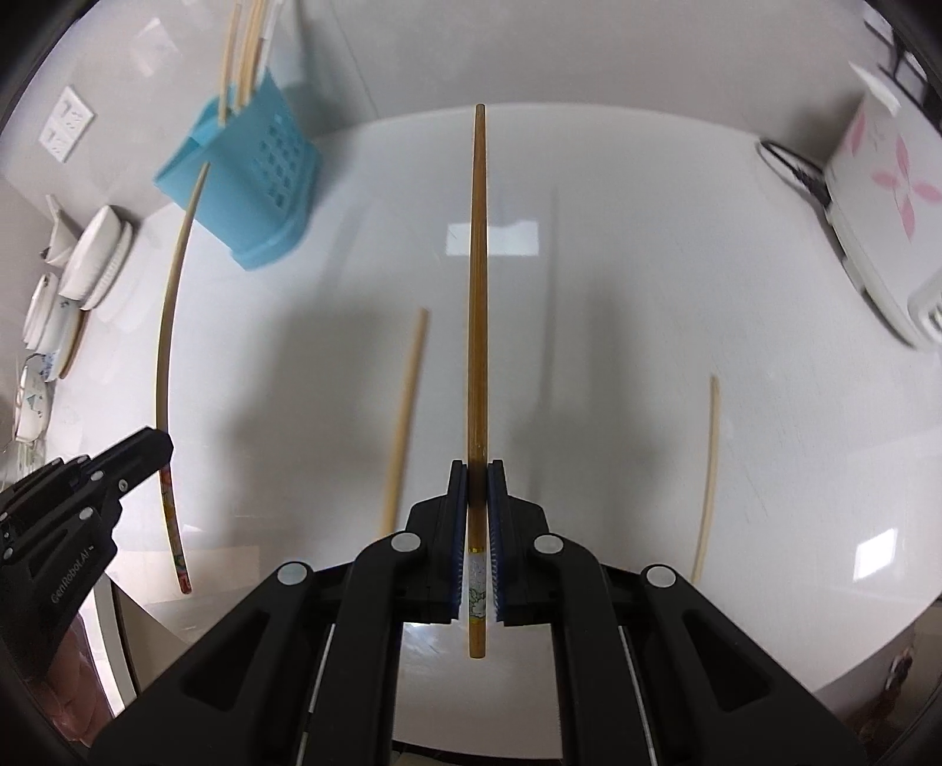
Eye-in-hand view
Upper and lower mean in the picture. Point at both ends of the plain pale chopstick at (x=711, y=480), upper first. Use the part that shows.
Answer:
(x=714, y=375) and (x=694, y=584)
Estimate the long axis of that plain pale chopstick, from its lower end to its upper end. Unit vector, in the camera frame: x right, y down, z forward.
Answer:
[0.18, -0.95, 0.26]
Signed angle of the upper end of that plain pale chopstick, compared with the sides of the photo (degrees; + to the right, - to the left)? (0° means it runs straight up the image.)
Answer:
5
